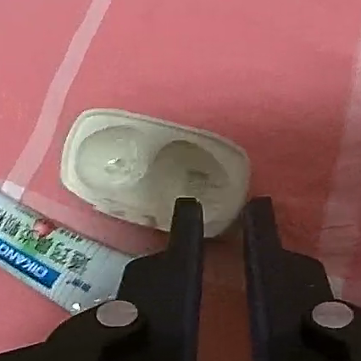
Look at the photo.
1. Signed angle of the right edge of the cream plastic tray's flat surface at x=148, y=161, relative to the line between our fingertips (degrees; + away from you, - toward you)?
-10
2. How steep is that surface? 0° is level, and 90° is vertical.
23 deg
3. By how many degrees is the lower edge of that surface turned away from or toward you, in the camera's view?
toward by 8 deg
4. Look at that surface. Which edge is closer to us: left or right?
right
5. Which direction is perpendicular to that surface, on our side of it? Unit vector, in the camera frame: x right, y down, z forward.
[-0.23, -0.10, -0.97]
